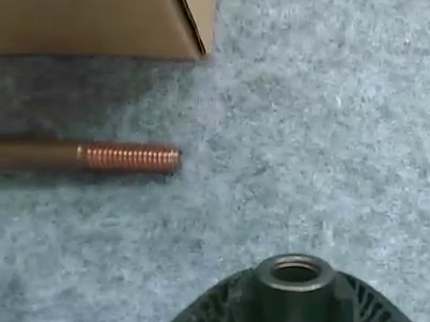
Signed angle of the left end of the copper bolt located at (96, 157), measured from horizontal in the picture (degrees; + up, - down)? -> 2
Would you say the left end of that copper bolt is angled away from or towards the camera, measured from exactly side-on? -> away
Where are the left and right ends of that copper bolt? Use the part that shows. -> (0, 154) and (180, 159)
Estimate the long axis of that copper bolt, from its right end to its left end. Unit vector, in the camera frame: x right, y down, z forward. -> (-0.99, -0.02, 0.15)
